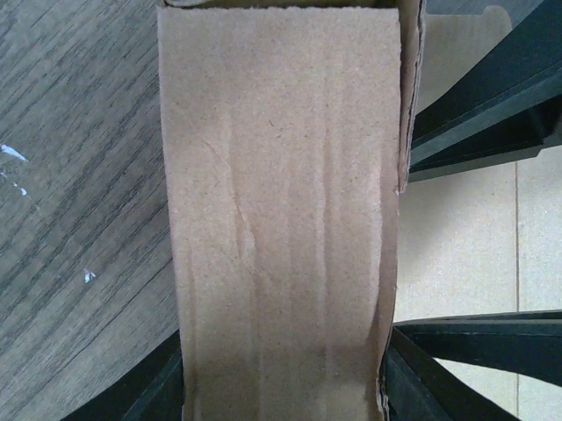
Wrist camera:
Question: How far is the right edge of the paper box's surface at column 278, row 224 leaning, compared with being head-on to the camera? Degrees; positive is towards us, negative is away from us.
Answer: -3

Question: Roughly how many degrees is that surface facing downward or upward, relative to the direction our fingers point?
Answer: Up by 20°.

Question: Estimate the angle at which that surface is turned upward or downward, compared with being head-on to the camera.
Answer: Down by 6°.

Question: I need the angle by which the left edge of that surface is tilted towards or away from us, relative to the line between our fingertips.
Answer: Towards by 4°.

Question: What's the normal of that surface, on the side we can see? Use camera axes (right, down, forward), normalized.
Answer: (0.06, 0.07, -1.00)

